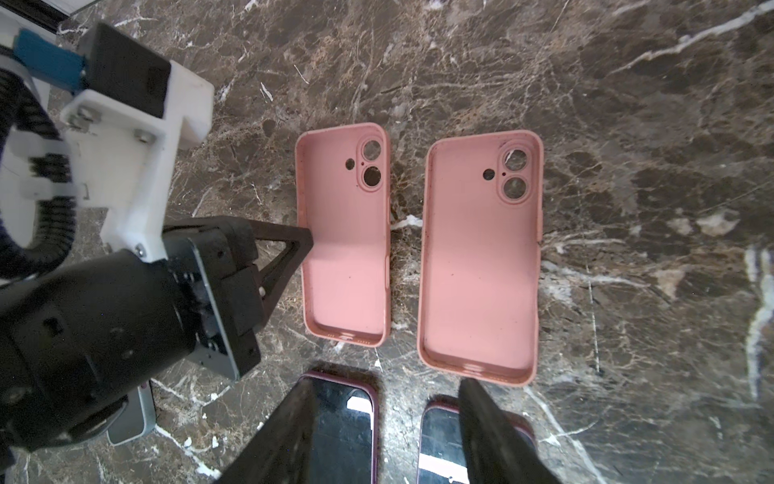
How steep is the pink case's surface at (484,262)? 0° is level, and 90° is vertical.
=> 0 degrees
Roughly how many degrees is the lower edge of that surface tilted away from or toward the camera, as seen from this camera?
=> 0 degrees
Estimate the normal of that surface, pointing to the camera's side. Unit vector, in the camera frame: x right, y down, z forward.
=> (-0.36, -0.06, -0.93)
